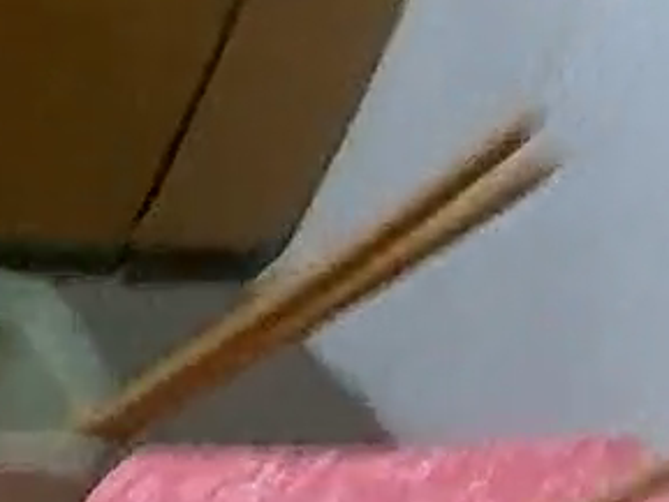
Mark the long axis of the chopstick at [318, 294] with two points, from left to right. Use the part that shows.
[78, 435] and [547, 137]
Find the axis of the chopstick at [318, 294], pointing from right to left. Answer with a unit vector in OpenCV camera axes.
(-0.86, 0.50, 0.09)
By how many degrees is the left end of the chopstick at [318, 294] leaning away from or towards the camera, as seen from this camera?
away by 7°
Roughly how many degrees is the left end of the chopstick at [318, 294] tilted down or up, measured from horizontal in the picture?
down by 32°
